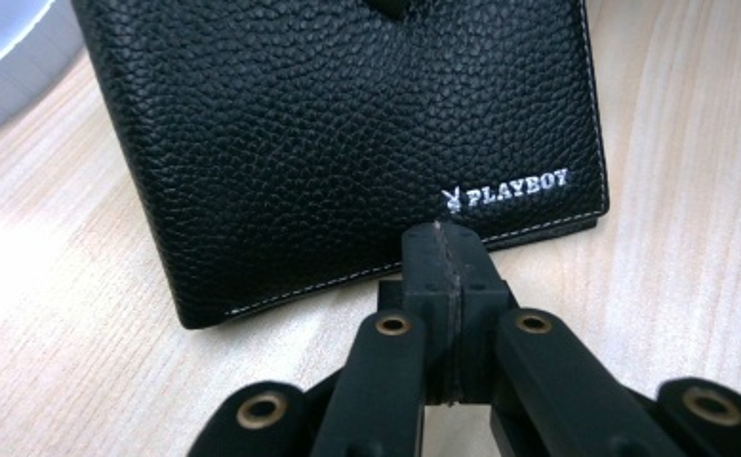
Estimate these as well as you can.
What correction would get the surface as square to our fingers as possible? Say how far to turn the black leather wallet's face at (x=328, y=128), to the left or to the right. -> turn it 10 degrees to the left
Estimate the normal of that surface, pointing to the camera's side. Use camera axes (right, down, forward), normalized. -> x=0.09, y=0.17, z=-0.98
